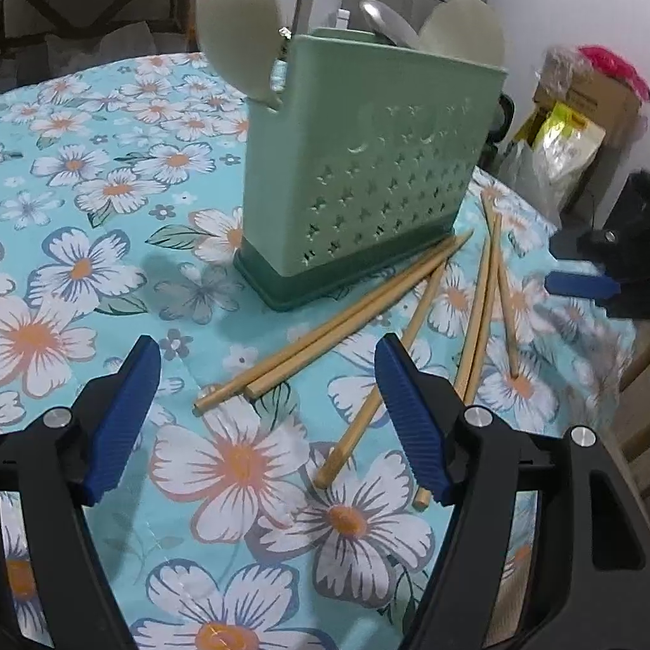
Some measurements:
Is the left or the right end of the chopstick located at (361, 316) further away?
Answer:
the right end
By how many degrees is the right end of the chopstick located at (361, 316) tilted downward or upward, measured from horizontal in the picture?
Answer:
upward by 37 deg
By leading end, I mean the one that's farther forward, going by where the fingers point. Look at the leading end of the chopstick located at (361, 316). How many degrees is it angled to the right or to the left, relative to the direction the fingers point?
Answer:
to the right by 51 deg
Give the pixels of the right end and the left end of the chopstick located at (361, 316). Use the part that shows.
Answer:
(470, 229) and (246, 396)
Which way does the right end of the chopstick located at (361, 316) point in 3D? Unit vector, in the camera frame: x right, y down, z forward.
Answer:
x=0.67, y=-0.45, z=0.59
